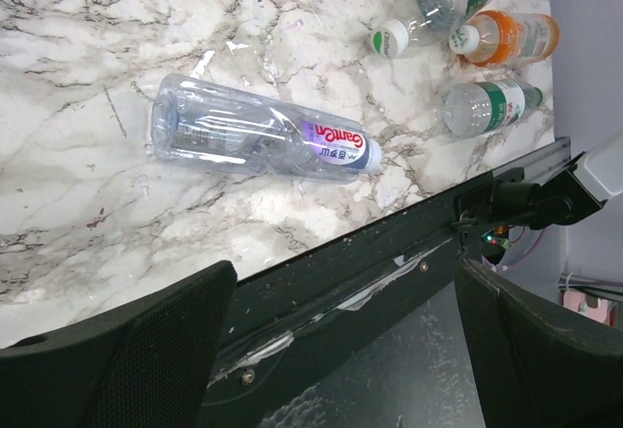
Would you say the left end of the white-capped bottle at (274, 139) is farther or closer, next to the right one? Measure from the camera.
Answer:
Closer
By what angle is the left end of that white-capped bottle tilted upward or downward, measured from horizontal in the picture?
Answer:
Upward by 10 degrees
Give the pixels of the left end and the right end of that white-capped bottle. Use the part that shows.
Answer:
(151, 118) and (381, 157)
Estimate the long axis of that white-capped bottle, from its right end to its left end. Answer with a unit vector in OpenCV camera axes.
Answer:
x=-0.86, y=-0.04, z=-0.52
